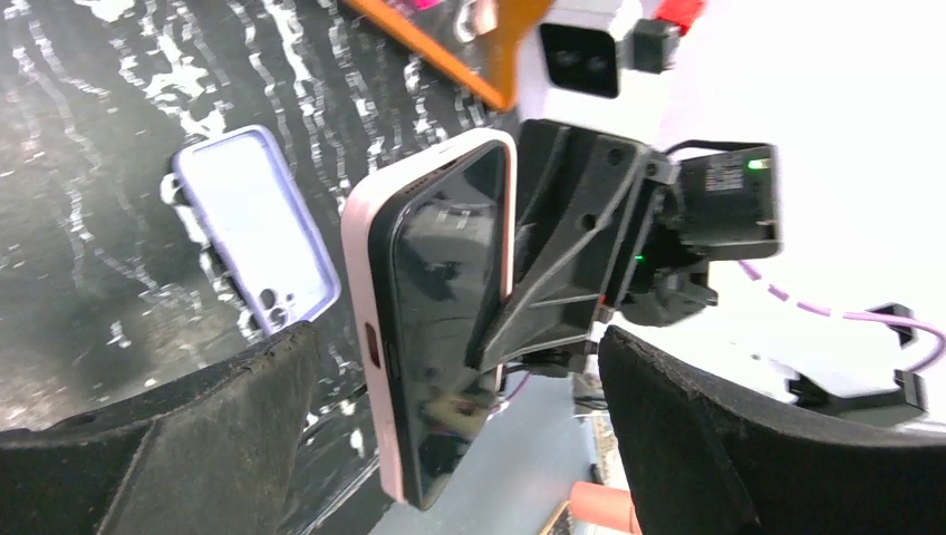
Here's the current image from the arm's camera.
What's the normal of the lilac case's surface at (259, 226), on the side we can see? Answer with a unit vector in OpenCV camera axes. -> (0.84, -0.04, -0.54)
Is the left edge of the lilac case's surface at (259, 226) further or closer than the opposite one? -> closer
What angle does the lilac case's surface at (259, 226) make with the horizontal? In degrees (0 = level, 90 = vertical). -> 0 deg
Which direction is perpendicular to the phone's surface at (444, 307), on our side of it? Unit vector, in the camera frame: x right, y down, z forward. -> (0.85, 0.29, -0.44)
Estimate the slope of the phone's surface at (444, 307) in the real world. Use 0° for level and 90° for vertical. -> 20 deg
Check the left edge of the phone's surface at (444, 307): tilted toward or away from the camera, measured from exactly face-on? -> toward the camera
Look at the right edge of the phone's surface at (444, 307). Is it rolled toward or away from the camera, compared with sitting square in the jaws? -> away from the camera
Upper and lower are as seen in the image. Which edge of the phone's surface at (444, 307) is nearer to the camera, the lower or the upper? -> the upper edge
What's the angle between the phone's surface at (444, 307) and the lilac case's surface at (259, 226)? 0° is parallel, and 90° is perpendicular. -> 20 deg
